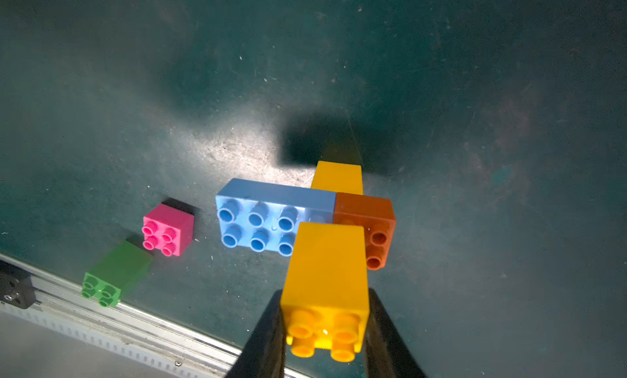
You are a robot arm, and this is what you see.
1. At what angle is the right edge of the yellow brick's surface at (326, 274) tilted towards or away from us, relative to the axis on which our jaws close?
1 deg away
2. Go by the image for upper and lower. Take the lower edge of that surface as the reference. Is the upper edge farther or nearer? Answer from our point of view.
farther
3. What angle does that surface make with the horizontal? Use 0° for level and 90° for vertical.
79 deg
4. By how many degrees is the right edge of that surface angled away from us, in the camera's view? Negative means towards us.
3
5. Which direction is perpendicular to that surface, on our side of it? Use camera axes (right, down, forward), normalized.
x=0.01, y=-0.77, z=-0.64
